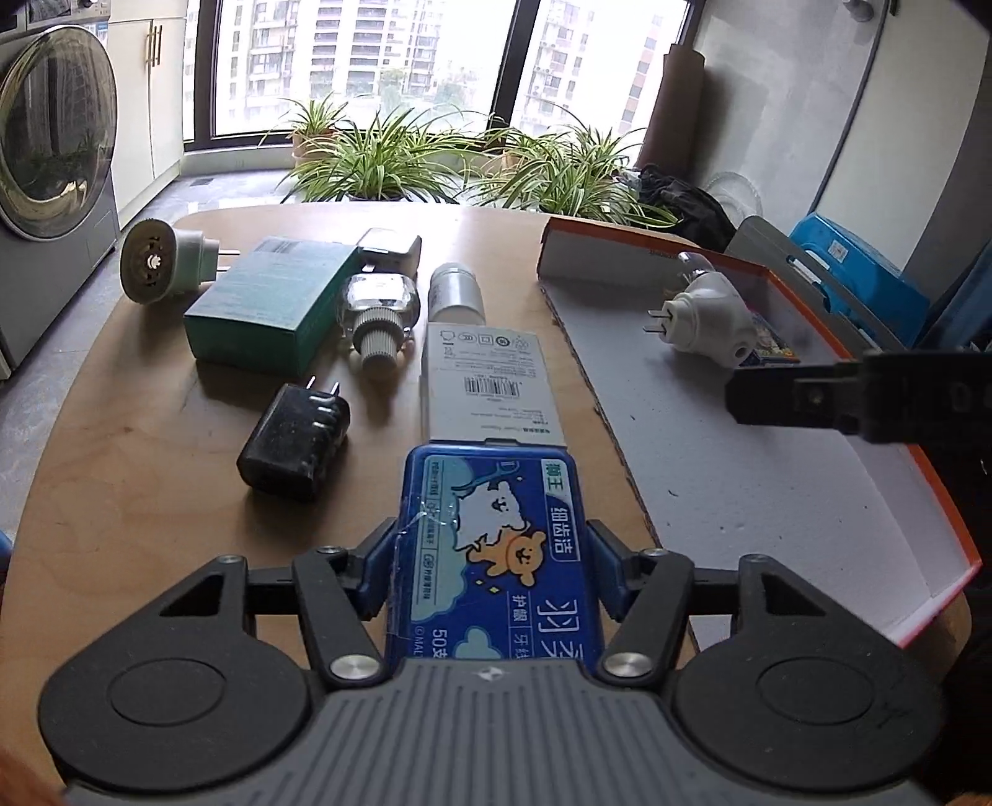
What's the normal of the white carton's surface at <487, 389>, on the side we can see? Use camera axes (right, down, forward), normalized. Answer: [0.18, -0.70, -0.69]
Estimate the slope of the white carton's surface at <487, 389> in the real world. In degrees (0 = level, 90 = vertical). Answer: 1°
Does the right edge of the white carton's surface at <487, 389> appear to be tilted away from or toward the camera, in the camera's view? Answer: away from the camera
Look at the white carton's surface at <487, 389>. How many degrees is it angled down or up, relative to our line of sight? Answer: up by 47°
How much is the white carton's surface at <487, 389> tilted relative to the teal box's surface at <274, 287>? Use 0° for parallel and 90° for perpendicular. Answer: 2°
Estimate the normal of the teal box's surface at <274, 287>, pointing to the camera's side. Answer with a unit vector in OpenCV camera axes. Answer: [0.20, -0.71, -0.67]
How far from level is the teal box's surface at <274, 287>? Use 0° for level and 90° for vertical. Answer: 2°
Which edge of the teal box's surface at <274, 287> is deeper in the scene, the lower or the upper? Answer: the upper edge
